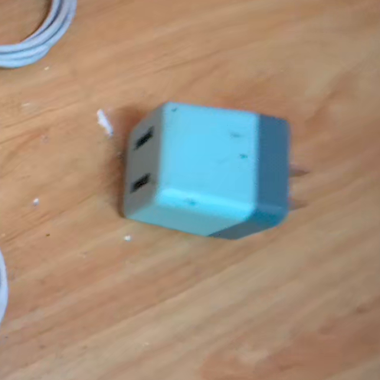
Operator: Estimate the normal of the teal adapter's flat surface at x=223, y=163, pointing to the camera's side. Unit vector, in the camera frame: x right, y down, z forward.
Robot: (0.48, -0.32, -0.81)
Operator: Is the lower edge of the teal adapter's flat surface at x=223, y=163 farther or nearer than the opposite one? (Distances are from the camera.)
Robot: Nearer.
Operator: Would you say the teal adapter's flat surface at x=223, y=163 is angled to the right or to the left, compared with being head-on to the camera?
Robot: To the right.
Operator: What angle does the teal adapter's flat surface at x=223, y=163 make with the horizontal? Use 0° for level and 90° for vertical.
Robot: 8 degrees.
